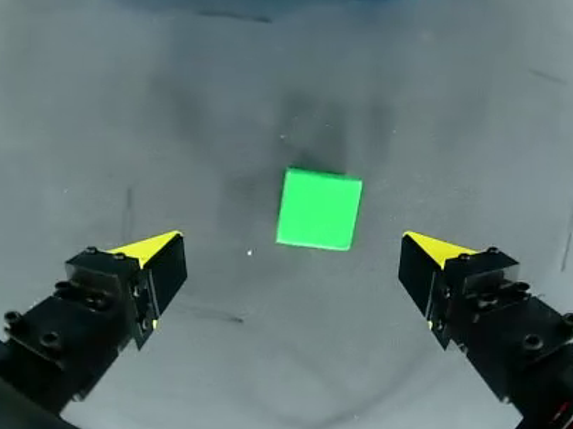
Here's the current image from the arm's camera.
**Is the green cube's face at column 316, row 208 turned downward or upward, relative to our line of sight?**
down

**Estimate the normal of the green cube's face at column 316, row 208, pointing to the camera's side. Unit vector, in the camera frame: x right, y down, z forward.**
x=-0.02, y=0.18, z=-0.98

